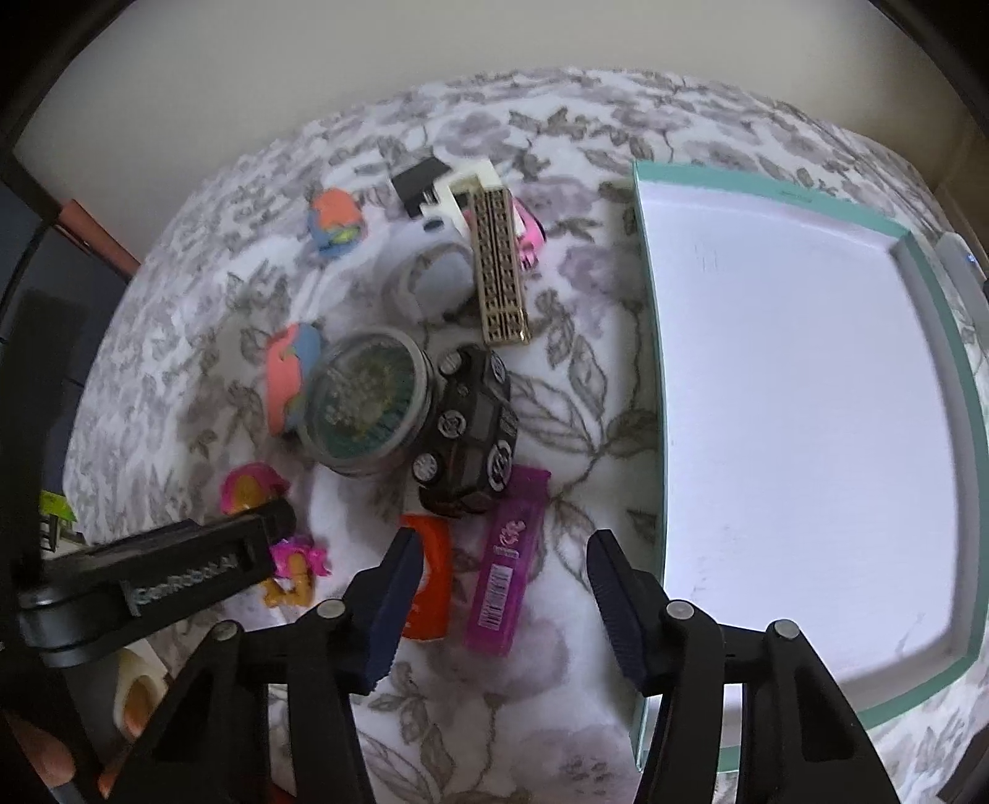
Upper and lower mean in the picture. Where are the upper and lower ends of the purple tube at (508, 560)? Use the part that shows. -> (531, 467) and (484, 653)
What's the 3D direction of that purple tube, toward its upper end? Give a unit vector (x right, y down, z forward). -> x=0.24, y=-0.92, z=0.32
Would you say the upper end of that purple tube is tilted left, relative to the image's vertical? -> no
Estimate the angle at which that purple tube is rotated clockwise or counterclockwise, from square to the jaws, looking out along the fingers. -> clockwise by 15 degrees
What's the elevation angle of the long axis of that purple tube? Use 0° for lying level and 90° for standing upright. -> 0 degrees
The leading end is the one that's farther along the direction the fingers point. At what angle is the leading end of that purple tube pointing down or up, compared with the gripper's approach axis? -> up by 61 degrees
